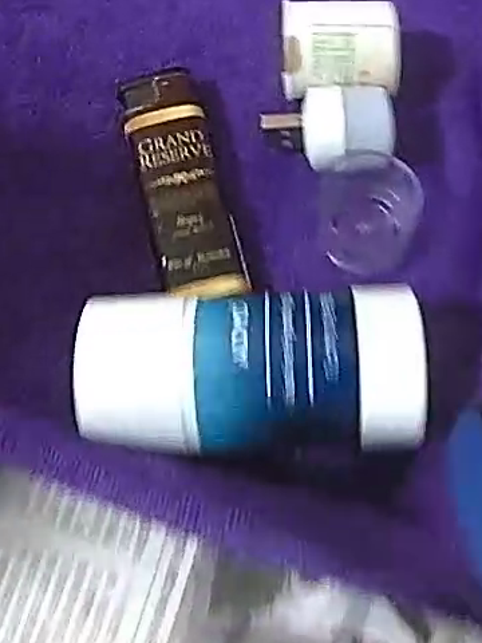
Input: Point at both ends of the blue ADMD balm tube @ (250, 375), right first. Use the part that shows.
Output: (427, 365) and (73, 380)
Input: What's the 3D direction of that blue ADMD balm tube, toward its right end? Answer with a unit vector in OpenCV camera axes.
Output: [1.00, -0.04, -0.06]
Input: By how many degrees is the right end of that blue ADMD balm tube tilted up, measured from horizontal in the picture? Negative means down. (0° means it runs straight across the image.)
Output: 2
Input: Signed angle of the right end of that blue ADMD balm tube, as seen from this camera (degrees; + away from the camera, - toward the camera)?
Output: -3
